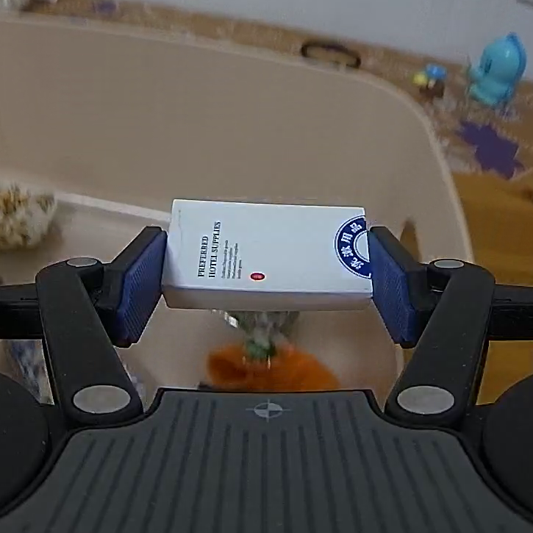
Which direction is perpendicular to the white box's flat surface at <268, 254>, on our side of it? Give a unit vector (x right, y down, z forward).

(0.03, -0.42, -0.91)

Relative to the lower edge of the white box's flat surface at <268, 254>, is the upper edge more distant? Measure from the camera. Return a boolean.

True

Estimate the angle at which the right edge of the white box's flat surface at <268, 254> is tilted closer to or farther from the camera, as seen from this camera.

2° farther.

